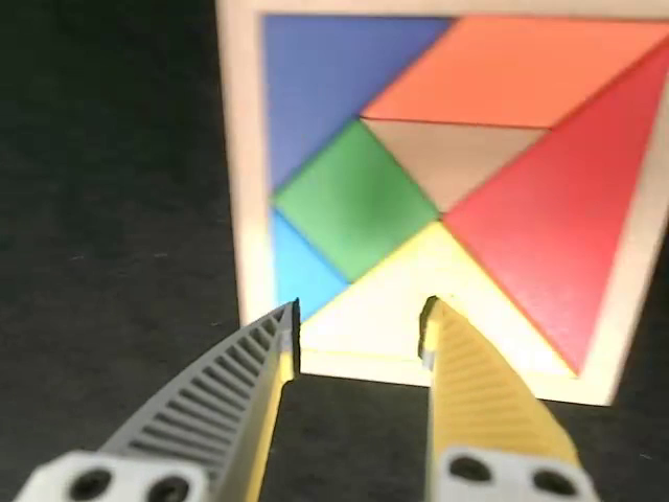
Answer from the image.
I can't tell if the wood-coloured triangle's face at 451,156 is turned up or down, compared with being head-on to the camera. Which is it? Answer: down
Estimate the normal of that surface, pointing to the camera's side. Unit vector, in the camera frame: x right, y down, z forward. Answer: [-0.11, 0.41, -0.91]
